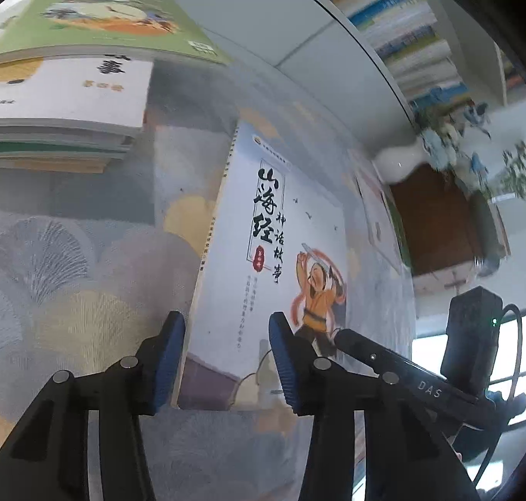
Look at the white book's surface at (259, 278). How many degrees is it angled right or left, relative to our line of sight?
43 degrees right
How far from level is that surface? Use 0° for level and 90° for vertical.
1 degree
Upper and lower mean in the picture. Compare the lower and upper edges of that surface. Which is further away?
upper
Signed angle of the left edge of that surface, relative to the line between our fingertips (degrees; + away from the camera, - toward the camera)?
-34
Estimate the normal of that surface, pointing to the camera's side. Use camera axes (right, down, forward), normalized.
x=0.68, y=-0.27, z=-0.68
